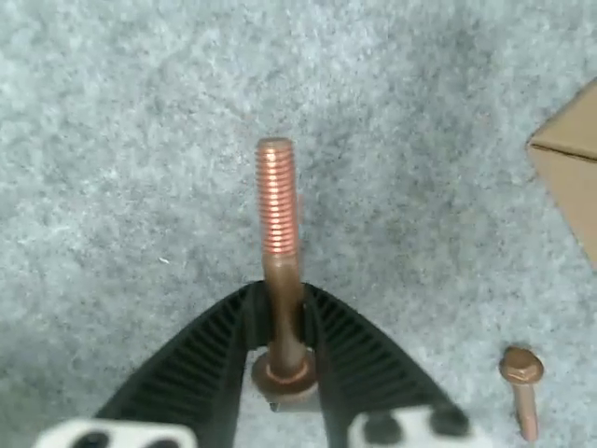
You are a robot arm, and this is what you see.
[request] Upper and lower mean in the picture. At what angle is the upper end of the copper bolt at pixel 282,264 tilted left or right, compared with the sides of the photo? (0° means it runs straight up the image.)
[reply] left by 3°
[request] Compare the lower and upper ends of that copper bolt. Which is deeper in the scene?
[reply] lower
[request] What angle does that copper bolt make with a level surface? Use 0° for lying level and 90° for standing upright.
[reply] 8°
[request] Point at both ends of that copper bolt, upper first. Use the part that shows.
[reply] 275,138 and 289,400
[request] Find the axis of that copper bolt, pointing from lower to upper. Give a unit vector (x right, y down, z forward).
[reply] [-0.04, -0.97, -0.24]
